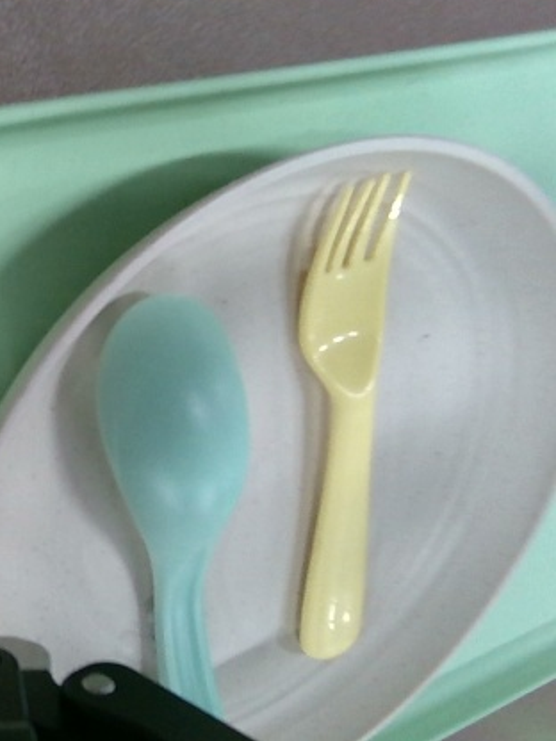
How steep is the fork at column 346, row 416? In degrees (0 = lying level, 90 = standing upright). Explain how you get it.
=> Ends: upper column 352, row 175; lower column 338, row 662
Axis, lower to upper (right, down, forward): (-0.01, -0.91, -0.41)
Up: (0.67, 0.33, -0.67)
Result: 2 degrees
